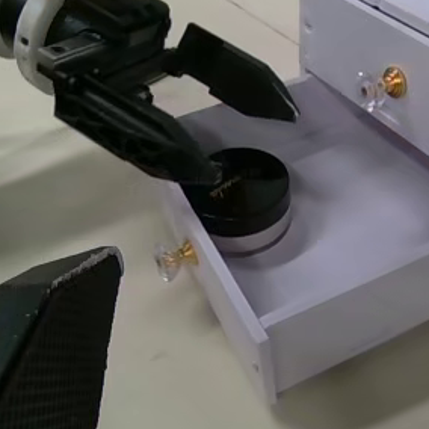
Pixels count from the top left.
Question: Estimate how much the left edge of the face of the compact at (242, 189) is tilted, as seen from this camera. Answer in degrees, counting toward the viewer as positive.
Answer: -3

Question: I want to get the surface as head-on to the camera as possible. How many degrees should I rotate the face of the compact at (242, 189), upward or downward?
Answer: Turn it 44 deg down

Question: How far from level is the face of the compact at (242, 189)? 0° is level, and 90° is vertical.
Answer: 6 deg

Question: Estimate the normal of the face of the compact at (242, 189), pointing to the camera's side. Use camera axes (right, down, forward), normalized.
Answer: [-0.07, -0.66, -0.75]

